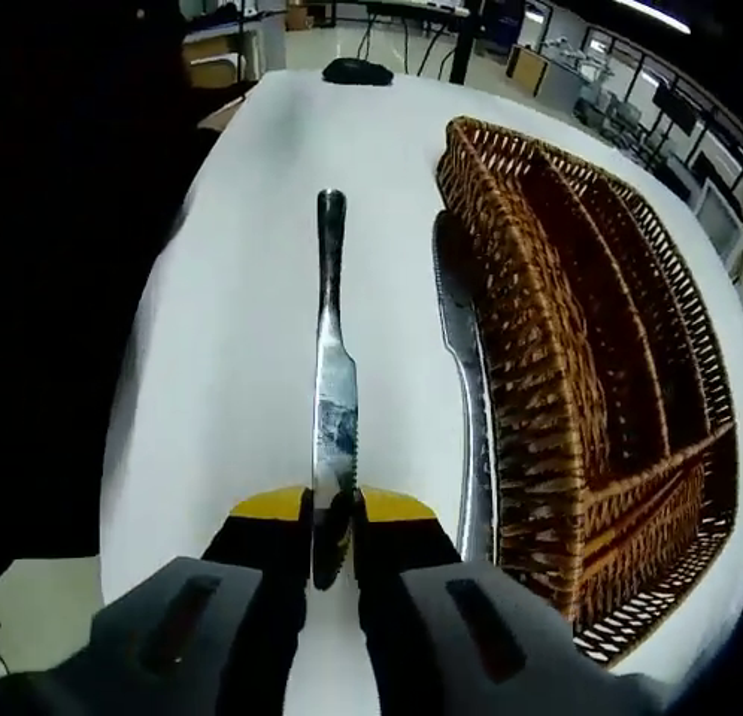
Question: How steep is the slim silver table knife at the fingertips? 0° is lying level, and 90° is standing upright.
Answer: 2 degrees.

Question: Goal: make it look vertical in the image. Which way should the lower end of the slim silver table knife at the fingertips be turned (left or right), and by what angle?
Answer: Turn it 1 degree left.

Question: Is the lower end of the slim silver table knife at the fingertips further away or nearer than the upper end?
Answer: Nearer.

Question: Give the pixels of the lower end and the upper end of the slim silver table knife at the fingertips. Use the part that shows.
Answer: [336, 590] and [328, 190]

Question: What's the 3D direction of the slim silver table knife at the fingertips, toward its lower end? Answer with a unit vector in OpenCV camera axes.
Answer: [0.07, 0.91, -0.41]

